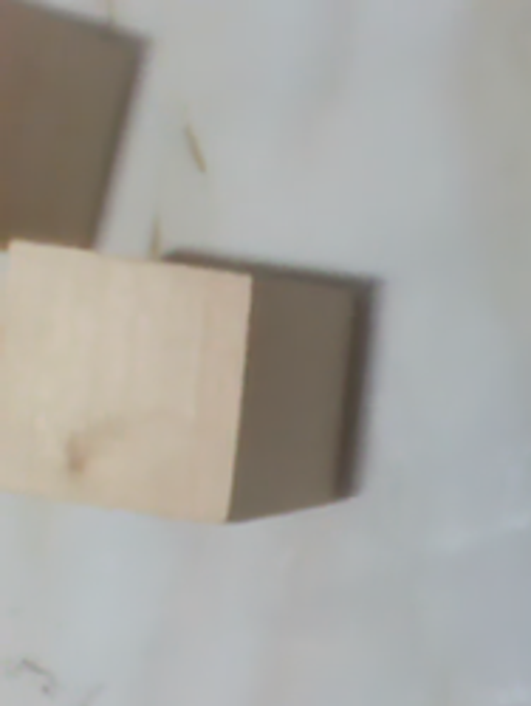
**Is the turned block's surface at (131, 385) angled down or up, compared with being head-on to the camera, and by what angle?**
Down by 2 deg

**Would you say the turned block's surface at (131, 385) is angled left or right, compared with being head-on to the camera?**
Left

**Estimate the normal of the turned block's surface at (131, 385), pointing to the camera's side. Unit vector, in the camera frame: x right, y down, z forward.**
(-0.41, 0.00, -0.91)

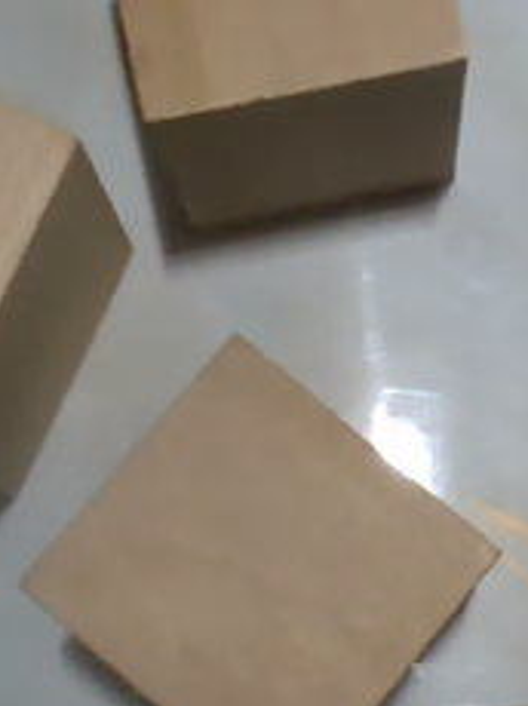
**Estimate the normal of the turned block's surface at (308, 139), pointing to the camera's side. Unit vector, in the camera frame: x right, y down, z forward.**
(0.20, 0.94, -0.26)

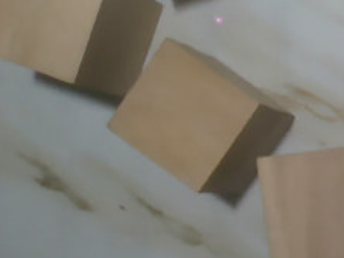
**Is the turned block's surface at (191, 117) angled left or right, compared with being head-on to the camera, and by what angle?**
Left by 25 deg

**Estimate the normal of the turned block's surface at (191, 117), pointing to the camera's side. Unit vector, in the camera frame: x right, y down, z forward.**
(-0.44, -0.09, -0.90)

